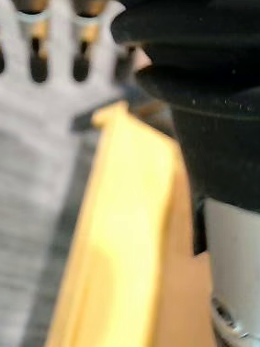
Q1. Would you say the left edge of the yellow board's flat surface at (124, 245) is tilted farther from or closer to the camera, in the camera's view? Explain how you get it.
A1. Normal (right, down, forward): x=0.64, y=-0.03, z=-0.77
Result: Closer.

